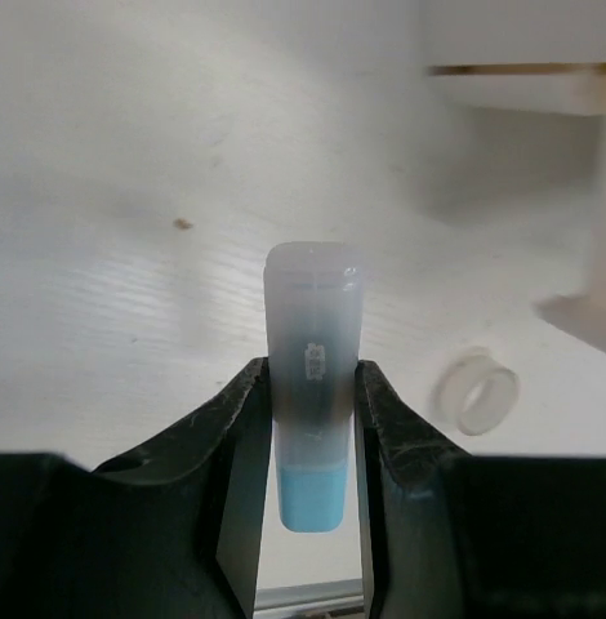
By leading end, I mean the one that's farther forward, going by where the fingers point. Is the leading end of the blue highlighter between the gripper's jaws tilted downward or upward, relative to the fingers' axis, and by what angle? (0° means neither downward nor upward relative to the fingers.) 66° up
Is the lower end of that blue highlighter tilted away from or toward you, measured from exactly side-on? away
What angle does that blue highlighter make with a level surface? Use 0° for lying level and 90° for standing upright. 4°
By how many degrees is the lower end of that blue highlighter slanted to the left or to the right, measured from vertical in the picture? 1° right
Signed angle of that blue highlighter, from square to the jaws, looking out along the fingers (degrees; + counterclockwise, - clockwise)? 0
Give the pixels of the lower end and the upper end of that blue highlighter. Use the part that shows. (313, 532) and (306, 242)
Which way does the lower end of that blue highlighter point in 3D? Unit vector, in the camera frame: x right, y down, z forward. (0.02, 0.90, 0.44)
